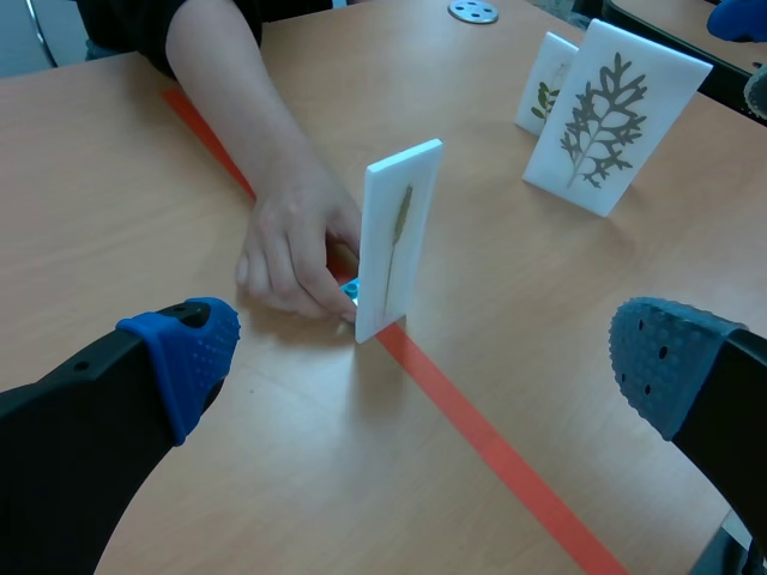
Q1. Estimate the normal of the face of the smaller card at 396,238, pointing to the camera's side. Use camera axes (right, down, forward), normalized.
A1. x=0.64, y=0.62, z=-0.45

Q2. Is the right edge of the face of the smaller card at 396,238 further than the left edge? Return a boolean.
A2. true

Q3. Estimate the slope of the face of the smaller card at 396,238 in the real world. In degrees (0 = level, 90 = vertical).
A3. 88°

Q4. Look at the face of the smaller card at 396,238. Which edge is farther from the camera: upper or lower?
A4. lower

